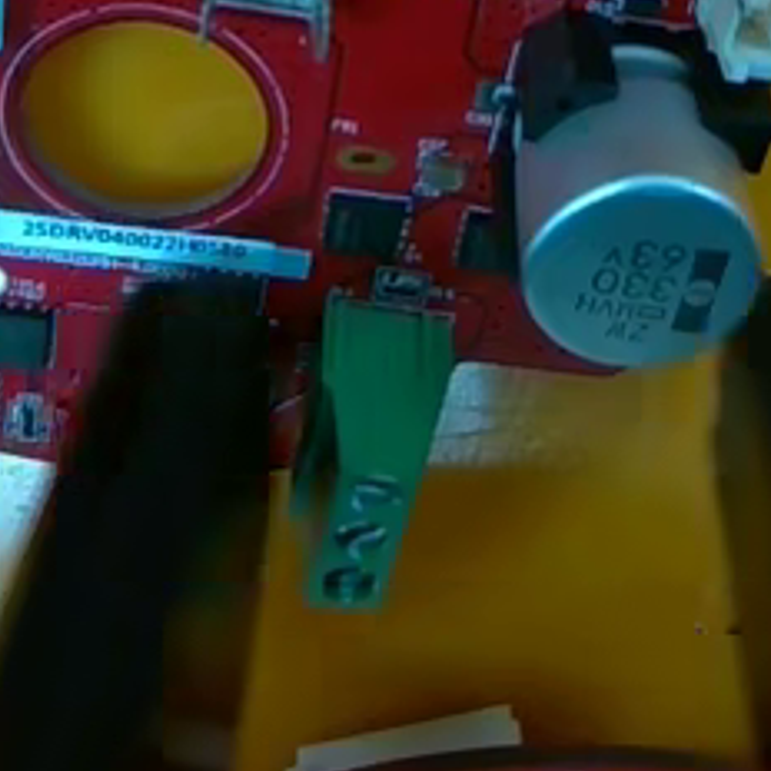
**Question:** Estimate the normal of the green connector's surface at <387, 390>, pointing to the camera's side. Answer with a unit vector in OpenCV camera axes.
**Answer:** [0.17, -0.23, -0.96]

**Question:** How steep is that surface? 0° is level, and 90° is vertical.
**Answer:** 54°

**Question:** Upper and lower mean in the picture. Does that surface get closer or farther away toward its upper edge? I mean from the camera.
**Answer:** farther away

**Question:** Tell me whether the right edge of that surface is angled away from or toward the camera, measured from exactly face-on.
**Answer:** away from the camera

